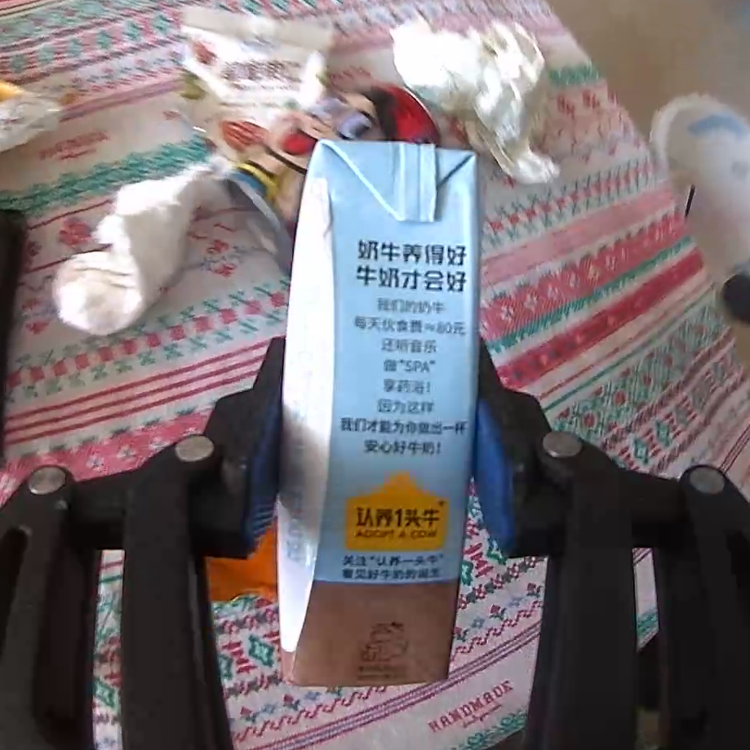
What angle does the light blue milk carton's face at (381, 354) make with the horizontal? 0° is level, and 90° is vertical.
13 deg
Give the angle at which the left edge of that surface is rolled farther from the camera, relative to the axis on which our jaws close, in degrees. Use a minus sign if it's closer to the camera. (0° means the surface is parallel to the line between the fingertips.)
-4
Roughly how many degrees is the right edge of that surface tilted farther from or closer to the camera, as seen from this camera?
6 deg farther from the camera
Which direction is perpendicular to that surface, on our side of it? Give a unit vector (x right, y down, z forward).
x=0.09, y=0.05, z=-0.99
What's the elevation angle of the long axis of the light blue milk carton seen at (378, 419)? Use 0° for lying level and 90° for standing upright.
9 deg
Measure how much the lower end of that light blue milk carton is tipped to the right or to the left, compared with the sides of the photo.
1 deg to the left
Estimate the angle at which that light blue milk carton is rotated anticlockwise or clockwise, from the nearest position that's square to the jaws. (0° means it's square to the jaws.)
1 deg clockwise
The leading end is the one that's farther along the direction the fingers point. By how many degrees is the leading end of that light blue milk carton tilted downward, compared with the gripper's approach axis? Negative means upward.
-60
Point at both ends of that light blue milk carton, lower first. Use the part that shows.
(371, 689) and (384, 142)
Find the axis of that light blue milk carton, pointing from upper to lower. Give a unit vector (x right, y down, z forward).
x=-0.02, y=1.00, z=0.03
